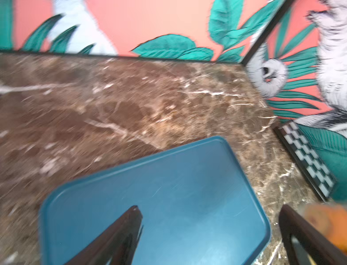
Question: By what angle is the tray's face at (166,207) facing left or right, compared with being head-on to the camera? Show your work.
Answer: Normal (right, down, forward): x=0.25, y=-0.49, z=-0.84
Result: 12° right

